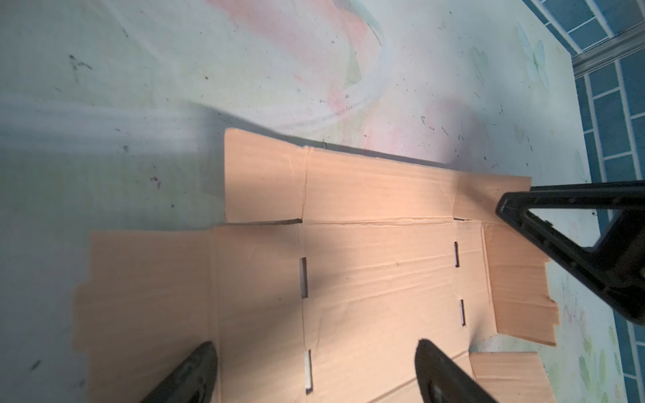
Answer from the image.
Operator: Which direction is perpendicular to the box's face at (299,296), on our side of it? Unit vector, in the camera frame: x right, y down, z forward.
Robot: [0.51, -0.15, -0.85]
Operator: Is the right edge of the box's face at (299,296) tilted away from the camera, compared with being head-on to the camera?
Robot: yep
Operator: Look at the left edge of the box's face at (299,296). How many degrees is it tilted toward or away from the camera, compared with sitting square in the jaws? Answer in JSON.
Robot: {"direction": "toward", "degrees": 28}
